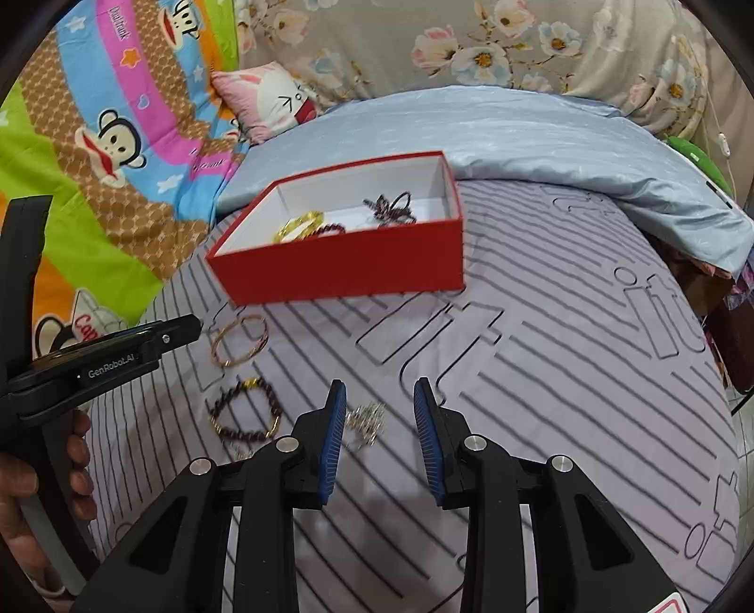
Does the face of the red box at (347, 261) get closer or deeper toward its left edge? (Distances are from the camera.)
Deeper.
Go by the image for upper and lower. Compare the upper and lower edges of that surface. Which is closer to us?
Upper.
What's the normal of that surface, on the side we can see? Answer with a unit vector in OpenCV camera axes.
x=-0.10, y=0.74, z=-0.67
